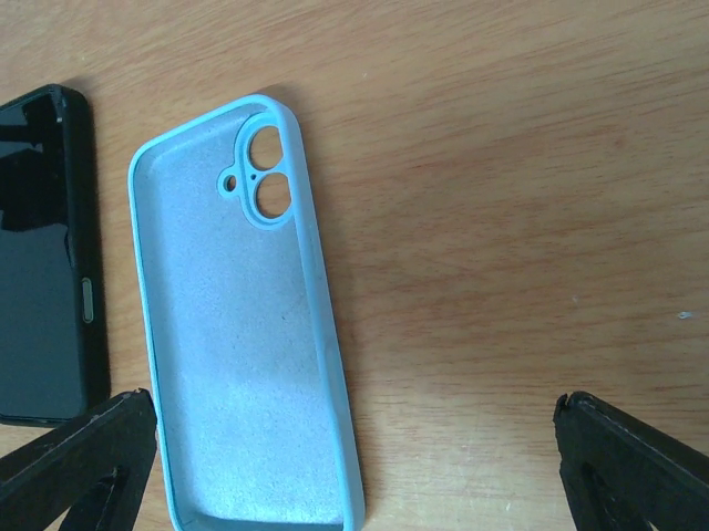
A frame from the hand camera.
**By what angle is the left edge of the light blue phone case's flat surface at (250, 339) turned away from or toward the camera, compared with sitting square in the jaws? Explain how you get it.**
Normal (right, down, forward): (-0.42, -0.01, -0.91)
Line between the fingertips: (1.00, 0.00, 0.00)
Result: away from the camera by 24 deg

